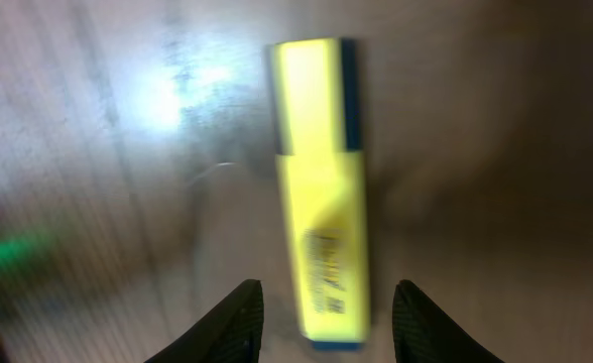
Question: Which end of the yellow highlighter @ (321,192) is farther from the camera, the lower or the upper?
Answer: Lower.

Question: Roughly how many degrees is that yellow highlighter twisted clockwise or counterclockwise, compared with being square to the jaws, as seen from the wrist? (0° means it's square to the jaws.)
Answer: 5 degrees counterclockwise.

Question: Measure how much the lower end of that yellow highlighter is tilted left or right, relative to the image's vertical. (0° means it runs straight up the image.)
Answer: 5 degrees right.

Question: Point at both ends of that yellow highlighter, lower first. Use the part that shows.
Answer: (334,350) and (308,39)

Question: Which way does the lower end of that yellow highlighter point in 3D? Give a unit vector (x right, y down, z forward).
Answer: (0.10, 0.94, 0.34)

